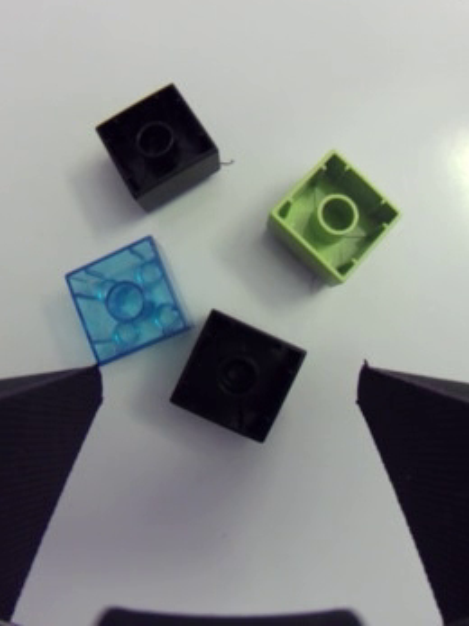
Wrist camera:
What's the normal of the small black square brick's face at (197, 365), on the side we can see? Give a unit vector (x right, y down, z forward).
(0.03, -0.13, -0.99)

